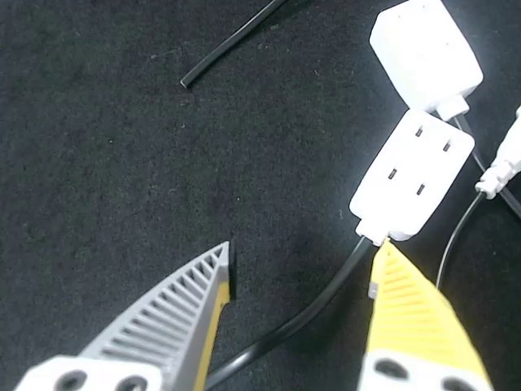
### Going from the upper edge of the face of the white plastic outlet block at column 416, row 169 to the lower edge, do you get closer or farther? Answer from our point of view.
Closer.

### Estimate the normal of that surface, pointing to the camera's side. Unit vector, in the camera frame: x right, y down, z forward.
[-0.14, -0.24, -0.96]

